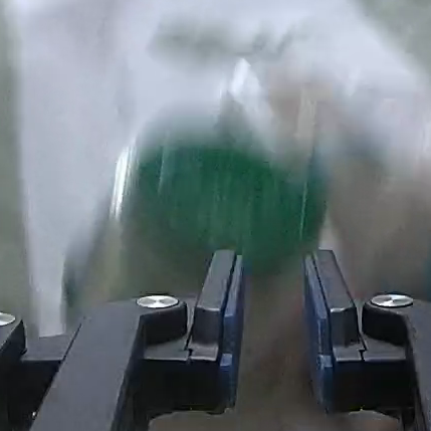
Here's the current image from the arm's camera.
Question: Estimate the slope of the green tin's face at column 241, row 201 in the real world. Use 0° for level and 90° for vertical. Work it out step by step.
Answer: Normal (right, down, forward): [0.31, -0.65, -0.70]
Up: [0.30, -0.72, -0.62]
Result: 6°

